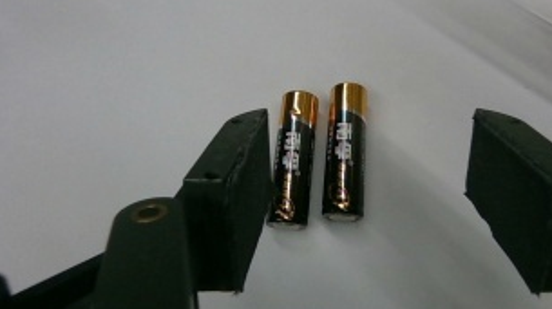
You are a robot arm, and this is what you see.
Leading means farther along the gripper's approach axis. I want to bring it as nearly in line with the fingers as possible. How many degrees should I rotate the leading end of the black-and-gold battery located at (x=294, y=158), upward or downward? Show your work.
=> Ends: upper (x=300, y=92); lower (x=288, y=227)
Axis, lower to upper (right, down, forward): x=0.10, y=-0.94, z=0.33
Fingers: x=0.14, y=-0.40, z=0.90
Result: turn it down by 46 degrees
